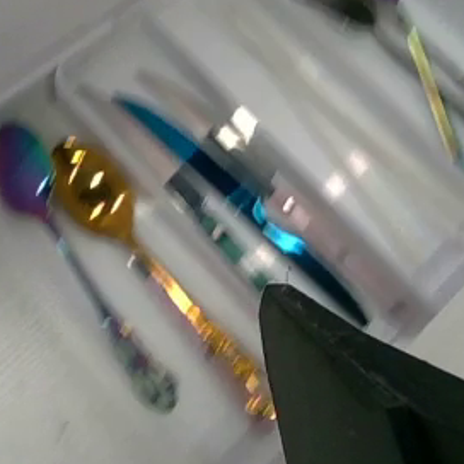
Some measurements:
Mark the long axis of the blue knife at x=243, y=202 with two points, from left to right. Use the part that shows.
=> x=121, y=89 and x=370, y=320
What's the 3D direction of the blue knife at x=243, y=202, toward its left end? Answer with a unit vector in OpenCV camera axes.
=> [-0.73, -0.69, 0.02]
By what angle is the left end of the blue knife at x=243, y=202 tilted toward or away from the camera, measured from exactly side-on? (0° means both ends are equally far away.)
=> 2° away from the camera.
